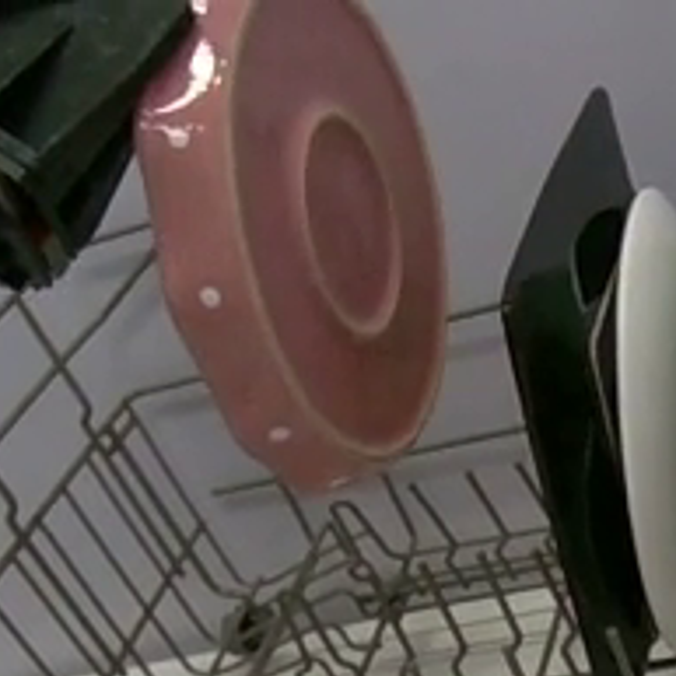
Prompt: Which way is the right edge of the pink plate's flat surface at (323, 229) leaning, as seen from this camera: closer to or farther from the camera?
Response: Farther

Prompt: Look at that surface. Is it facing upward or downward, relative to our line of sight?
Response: Up

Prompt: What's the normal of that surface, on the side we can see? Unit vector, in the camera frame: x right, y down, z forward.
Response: [0.76, -0.20, -0.62]

